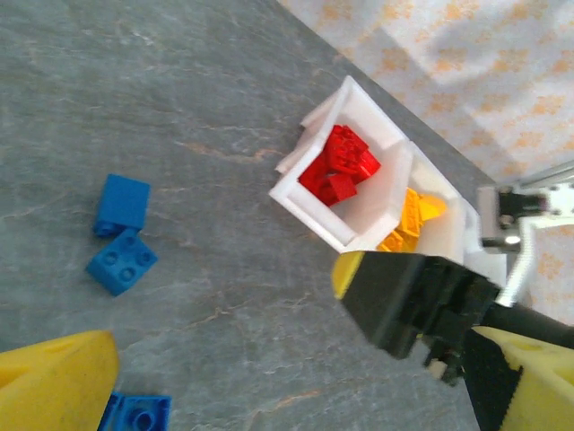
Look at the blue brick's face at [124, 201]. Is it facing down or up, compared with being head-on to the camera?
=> Up.
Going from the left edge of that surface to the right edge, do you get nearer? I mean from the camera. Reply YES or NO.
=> NO
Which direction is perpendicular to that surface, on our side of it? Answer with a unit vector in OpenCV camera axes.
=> [0.59, -0.32, -0.75]
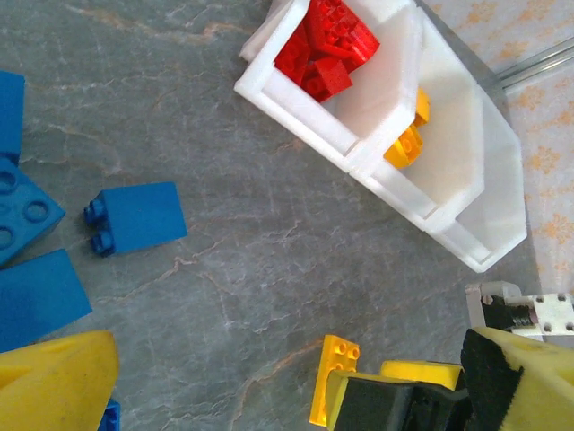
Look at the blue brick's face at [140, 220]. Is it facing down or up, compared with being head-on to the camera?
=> Up.
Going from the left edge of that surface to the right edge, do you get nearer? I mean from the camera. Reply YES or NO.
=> NO
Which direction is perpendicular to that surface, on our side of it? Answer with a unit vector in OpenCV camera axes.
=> [0.64, -0.19, -0.75]
